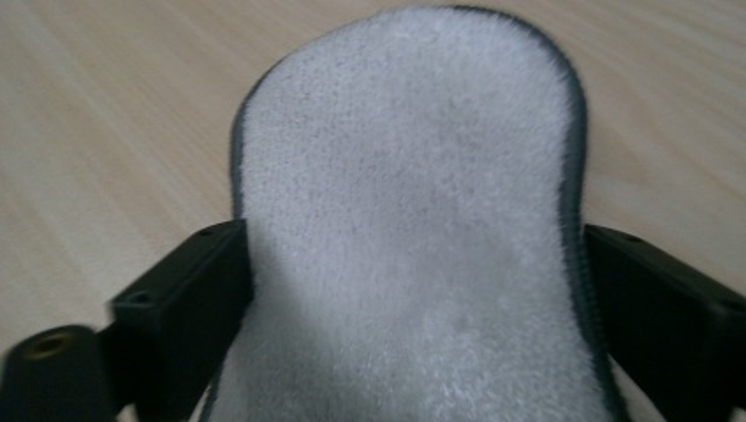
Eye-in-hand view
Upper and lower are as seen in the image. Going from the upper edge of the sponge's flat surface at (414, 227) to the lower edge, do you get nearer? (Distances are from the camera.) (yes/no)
Yes

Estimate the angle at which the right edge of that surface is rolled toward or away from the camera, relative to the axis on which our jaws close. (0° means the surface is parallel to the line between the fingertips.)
Toward the camera by 6°

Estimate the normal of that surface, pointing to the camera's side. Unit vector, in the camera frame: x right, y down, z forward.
x=-0.09, y=-0.33, z=-0.94

